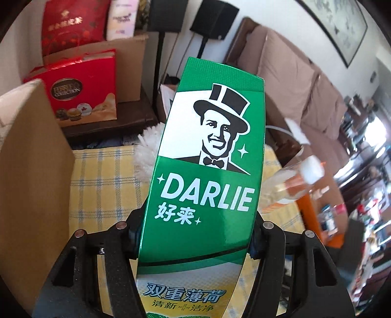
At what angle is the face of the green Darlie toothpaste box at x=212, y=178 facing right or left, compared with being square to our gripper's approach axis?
Right by 2°
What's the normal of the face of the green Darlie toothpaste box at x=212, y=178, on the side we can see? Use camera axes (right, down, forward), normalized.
(0.05, -0.16, -0.99)
